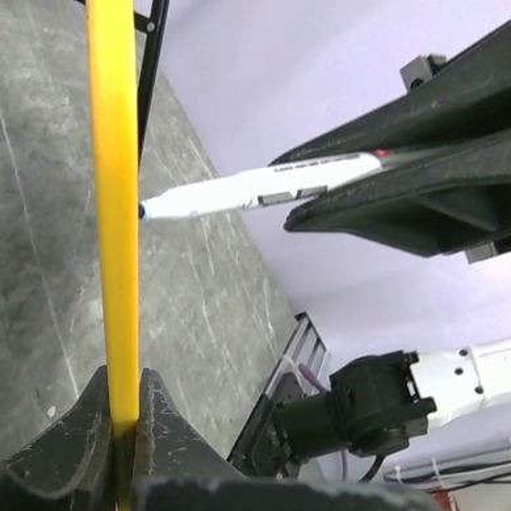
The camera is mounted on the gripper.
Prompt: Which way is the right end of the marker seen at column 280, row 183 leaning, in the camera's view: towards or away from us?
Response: away

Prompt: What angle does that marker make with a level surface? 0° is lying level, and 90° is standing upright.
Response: 37 degrees

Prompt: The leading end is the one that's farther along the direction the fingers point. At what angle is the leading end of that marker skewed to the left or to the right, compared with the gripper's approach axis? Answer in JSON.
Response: {"direction": "right", "degrees": 63}

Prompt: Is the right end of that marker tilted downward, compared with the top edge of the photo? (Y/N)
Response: N

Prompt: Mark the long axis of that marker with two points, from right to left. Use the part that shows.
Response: column 444, row 148 and column 138, row 214

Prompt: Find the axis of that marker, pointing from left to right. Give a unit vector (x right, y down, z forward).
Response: [0.81, -0.22, 0.55]

